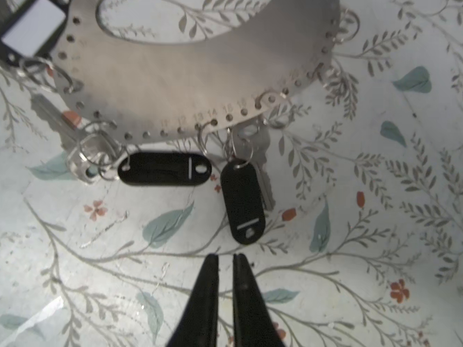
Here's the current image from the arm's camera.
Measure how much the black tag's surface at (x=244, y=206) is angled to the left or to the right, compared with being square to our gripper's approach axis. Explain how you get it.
Normal (right, down, forward): x=0.26, y=0.17, z=-0.95
Fingers: x=-0.03, y=-0.58, z=0.81
Result: right by 14 deg

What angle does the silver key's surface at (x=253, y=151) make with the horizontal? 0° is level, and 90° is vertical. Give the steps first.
Normal (right, down, forward): x=0.18, y=0.12, z=-0.98
Up: x=0.18, y=0.12, z=-0.98
Result: 0 deg

